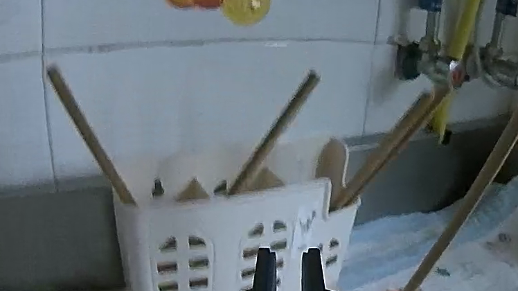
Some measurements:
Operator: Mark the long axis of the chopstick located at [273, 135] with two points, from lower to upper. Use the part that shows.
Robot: [230, 197] and [316, 73]
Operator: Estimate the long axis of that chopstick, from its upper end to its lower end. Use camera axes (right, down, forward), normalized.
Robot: (-0.55, 0.80, 0.25)
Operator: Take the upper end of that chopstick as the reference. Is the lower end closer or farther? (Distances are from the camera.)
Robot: farther
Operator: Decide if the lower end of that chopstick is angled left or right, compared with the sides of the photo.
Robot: left
